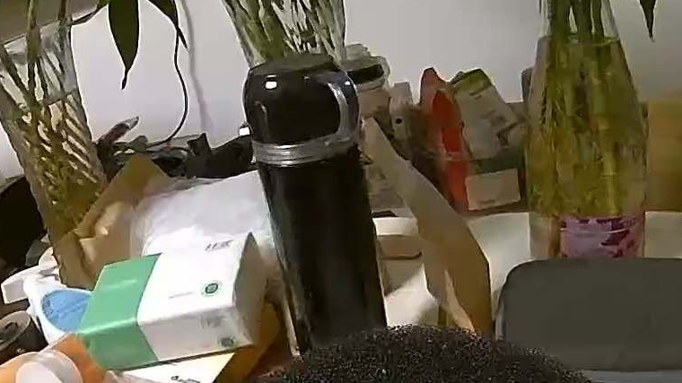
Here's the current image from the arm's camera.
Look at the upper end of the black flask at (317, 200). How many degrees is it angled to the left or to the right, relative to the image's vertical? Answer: Left by 11 degrees.
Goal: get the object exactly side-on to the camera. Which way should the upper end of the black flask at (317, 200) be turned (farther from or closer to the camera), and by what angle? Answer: Turn it farther from the camera by 26 degrees.
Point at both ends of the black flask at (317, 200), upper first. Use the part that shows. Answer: (288, 56) and (345, 345)
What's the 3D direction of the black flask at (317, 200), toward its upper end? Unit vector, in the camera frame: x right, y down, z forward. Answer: (-0.15, -0.90, -0.41)
